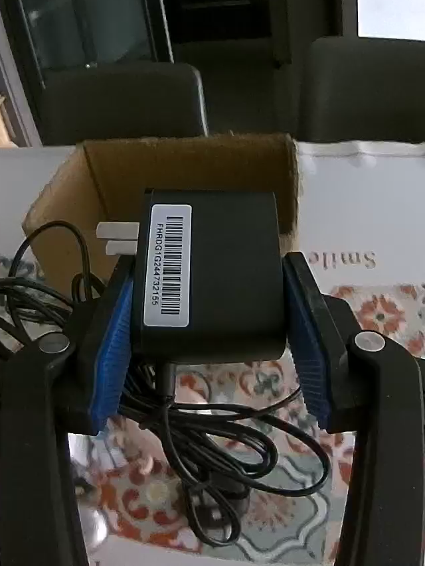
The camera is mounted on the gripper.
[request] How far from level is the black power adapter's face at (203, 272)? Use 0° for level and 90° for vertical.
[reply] 22°
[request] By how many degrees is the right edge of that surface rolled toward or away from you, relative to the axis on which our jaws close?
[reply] 0°
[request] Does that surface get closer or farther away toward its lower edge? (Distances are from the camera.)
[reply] closer
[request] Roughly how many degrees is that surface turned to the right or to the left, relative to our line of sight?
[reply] 0°
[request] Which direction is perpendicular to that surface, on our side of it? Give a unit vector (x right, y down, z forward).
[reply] [0.02, -0.34, -0.94]
